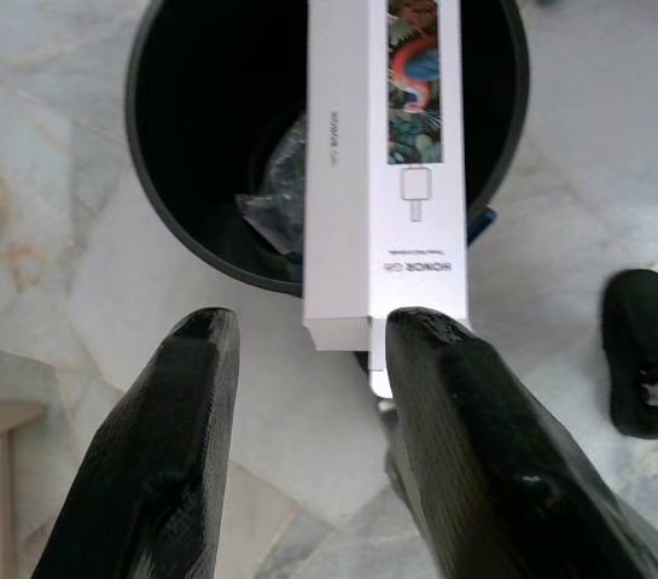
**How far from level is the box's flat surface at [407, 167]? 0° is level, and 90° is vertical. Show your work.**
Normal (right, down, forward): [-0.16, -0.09, -0.98]
Up: [-0.07, -0.02, -1.00]
Result: 7 degrees

